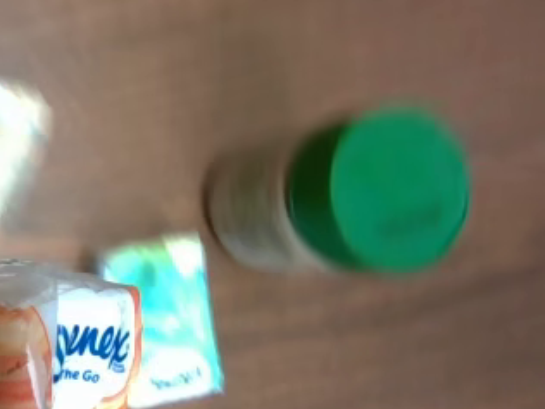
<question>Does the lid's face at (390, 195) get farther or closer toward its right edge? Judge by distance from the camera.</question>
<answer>Farther.</answer>
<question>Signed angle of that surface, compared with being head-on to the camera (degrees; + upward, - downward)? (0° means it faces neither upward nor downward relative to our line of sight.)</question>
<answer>5</answer>
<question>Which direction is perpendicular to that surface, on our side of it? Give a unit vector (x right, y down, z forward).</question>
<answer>x=0.61, y=-0.05, z=-0.79</answer>
